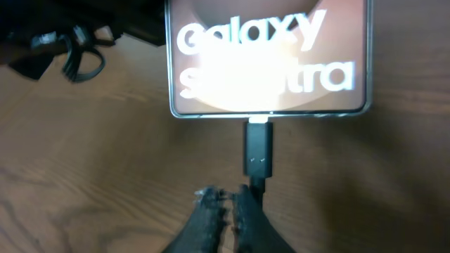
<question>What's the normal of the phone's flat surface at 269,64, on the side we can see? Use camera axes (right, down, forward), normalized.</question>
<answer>[-0.29, 0.12, -0.95]</answer>
